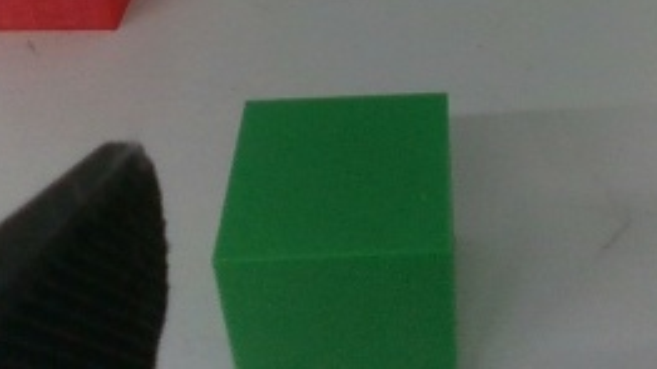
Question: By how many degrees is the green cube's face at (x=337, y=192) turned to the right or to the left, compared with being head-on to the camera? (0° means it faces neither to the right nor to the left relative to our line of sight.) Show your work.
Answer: Normal (right, down, forward): [-0.11, -0.69, -0.71]
Result: left by 8°

